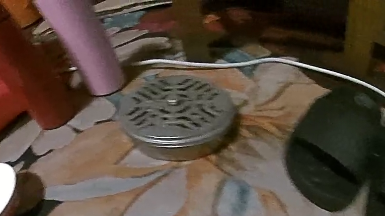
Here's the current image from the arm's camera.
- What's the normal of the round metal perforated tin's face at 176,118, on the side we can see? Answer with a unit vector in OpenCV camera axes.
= x=-0.10, y=-0.78, z=-0.62
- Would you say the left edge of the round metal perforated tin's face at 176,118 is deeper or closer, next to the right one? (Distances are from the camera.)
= Deeper.
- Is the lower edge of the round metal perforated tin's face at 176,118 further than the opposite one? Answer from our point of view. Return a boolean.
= False
